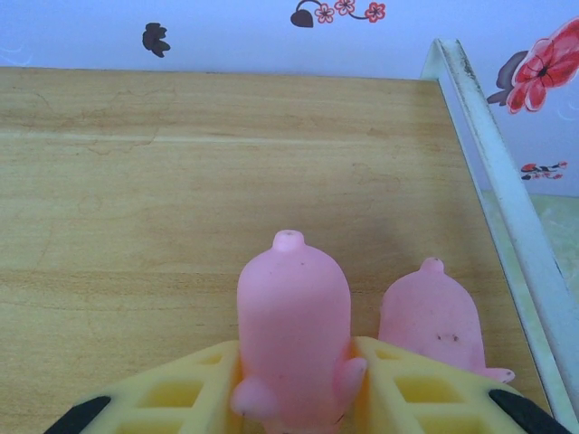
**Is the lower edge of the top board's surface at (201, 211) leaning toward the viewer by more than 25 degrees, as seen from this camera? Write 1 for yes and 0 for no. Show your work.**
Normal (right, down, forward): x=0.03, y=-0.54, z=-0.84
Result: 1

